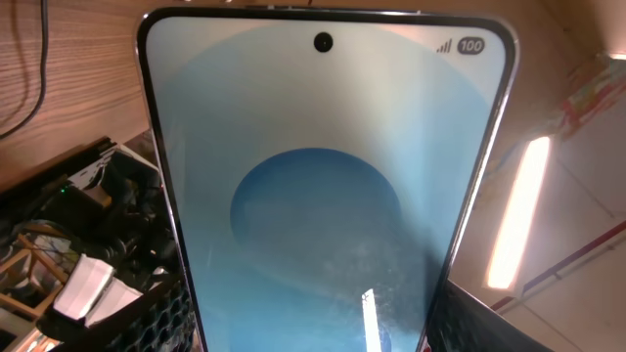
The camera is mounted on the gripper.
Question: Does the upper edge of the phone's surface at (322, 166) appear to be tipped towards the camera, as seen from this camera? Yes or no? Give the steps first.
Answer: Normal (right, down, forward): (-0.03, 0.44, -0.90)
Result: yes

